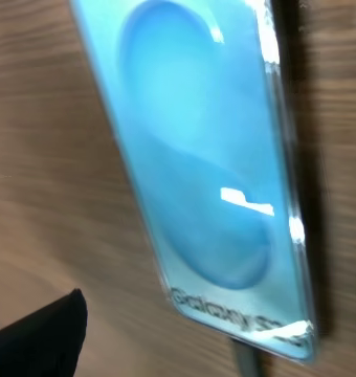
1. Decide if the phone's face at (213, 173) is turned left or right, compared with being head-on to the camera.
left
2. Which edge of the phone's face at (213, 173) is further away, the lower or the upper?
lower
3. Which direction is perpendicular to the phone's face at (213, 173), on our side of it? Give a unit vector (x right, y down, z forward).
(-0.68, 0.40, -0.62)
